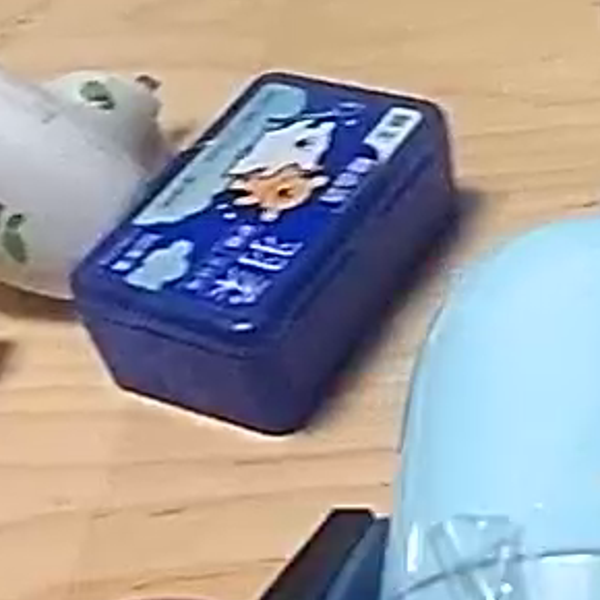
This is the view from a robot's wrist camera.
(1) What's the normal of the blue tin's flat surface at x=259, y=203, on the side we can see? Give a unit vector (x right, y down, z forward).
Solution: (-0.22, -0.73, -0.65)
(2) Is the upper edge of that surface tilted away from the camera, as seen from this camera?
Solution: yes
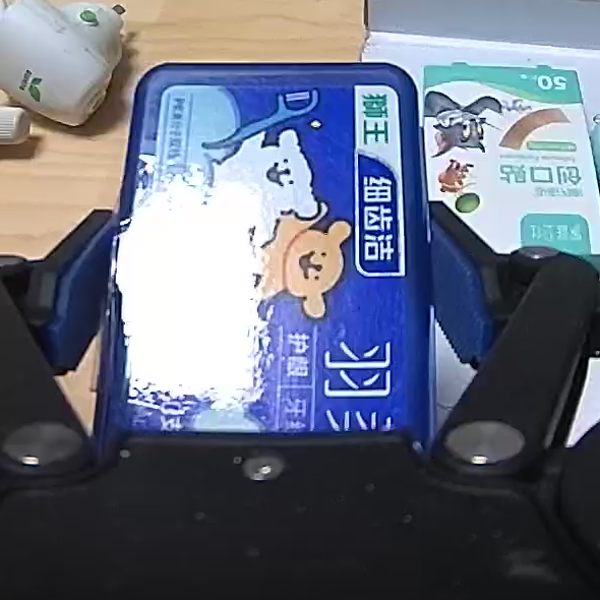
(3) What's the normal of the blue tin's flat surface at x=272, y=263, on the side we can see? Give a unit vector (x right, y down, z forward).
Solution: (0.00, -0.28, -0.96)
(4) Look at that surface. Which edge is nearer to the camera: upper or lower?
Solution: lower
